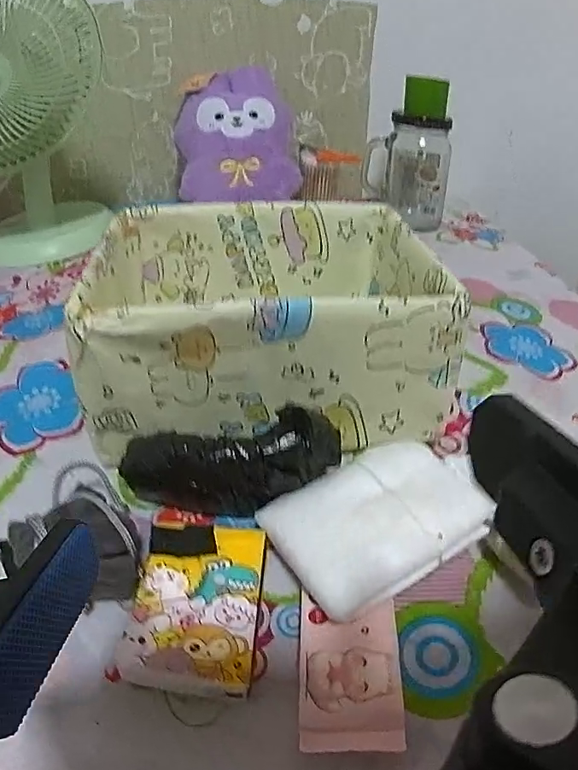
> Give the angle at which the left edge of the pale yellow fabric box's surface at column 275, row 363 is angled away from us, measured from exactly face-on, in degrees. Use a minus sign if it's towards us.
-9
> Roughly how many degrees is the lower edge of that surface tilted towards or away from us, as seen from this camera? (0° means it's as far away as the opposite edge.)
36° away from us
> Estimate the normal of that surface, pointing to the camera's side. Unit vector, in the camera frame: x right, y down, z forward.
x=0.15, y=0.61, z=-0.78
